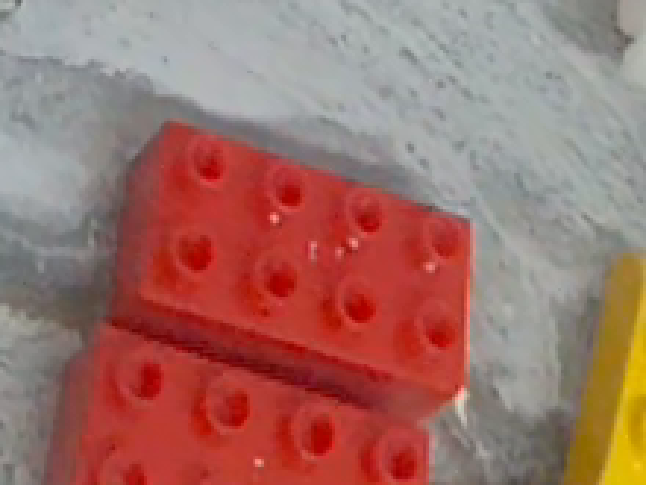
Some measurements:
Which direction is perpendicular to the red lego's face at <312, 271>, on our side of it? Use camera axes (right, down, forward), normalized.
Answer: [0.40, -0.32, -0.86]
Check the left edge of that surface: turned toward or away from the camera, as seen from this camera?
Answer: toward the camera
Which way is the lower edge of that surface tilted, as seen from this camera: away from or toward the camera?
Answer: toward the camera
